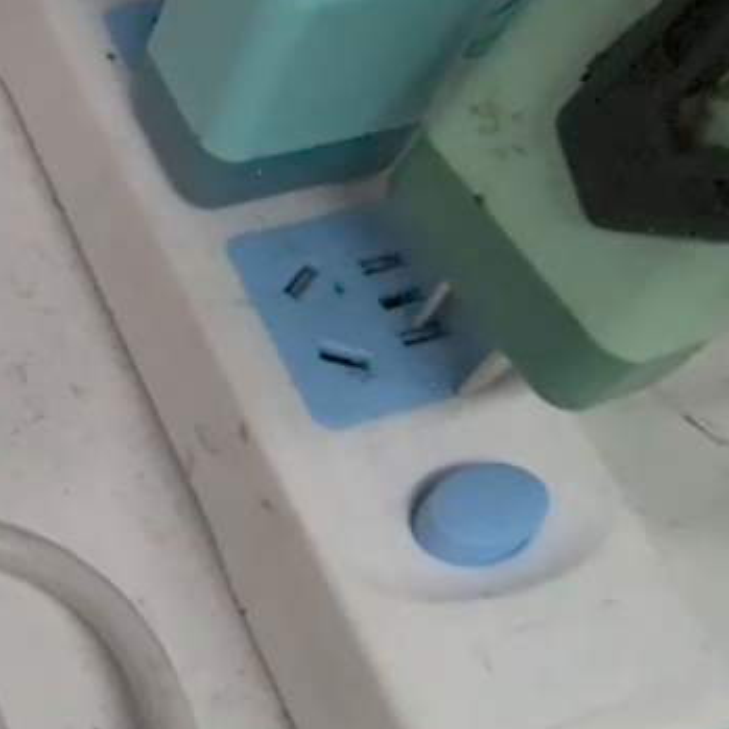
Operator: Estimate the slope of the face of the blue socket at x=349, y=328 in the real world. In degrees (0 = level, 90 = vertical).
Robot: 3 degrees
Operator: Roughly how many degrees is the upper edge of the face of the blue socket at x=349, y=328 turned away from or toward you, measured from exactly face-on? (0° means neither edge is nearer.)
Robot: 33 degrees away from me
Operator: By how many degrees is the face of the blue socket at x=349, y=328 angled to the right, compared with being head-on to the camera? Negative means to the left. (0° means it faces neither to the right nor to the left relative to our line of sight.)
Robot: 23
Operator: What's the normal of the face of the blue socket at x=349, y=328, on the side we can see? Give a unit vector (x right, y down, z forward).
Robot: [0.34, -0.49, -0.80]
